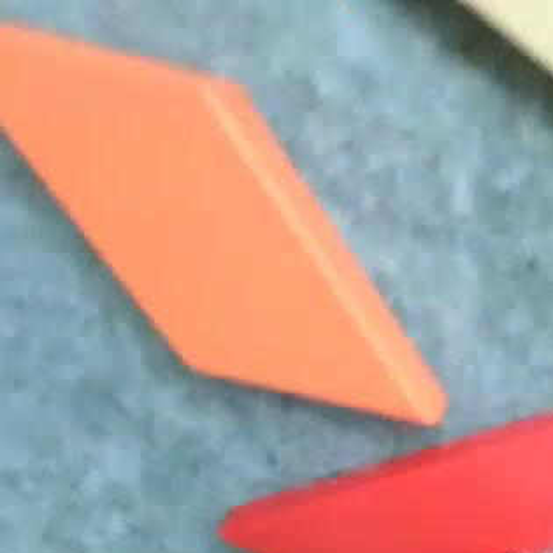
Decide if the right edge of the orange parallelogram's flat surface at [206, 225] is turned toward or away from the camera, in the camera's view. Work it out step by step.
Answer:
Normal (right, down, forward): x=-0.38, y=0.24, z=-0.89
Result: toward
